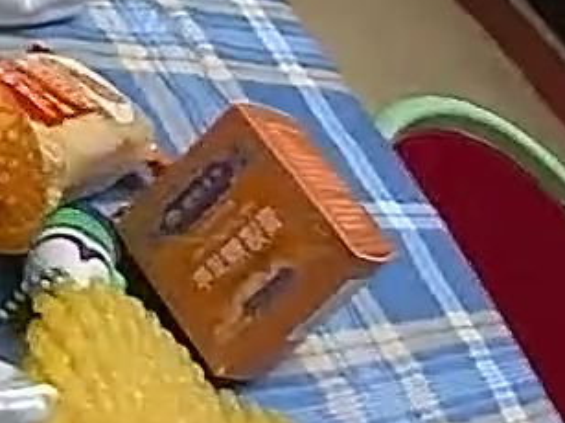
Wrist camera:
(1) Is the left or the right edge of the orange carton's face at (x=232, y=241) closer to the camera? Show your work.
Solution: Normal (right, down, forward): (-0.33, 0.00, -0.94)
Result: Right.
